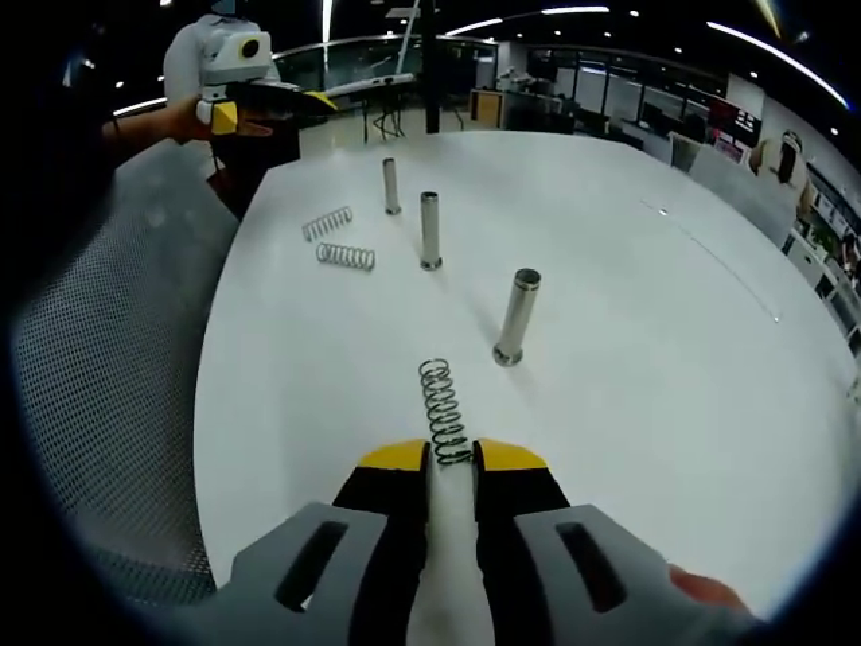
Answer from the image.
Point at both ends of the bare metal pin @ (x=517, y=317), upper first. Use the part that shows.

(x=530, y=268) and (x=504, y=366)

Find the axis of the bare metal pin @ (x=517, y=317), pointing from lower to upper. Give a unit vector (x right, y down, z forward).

[-0.04, -0.66, -0.75]

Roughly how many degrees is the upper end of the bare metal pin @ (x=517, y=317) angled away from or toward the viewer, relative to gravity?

0°

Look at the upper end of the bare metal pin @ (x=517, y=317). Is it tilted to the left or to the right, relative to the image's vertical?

to the right

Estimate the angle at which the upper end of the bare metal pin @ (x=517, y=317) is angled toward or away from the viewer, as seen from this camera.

toward the viewer by 47°

